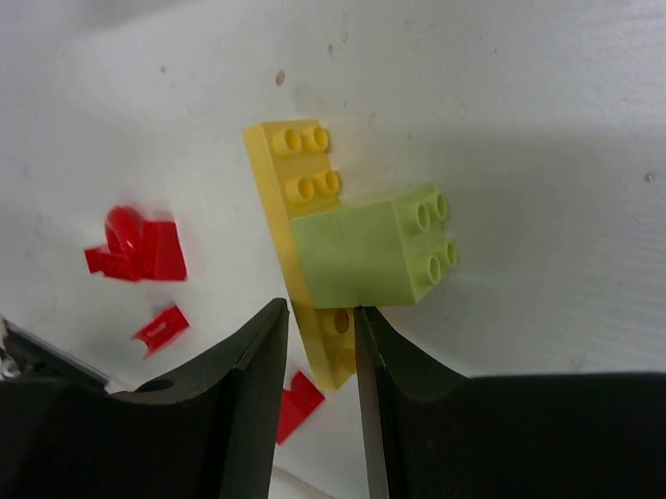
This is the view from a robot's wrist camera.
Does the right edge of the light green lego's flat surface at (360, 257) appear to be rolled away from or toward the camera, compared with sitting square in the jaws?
toward
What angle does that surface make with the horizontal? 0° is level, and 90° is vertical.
1°
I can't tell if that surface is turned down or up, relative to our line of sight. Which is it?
down
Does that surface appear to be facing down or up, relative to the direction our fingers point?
up
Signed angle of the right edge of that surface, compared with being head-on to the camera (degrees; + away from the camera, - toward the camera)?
-29
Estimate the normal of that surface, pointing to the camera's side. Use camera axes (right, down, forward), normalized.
x=-0.52, y=0.30, z=-0.80
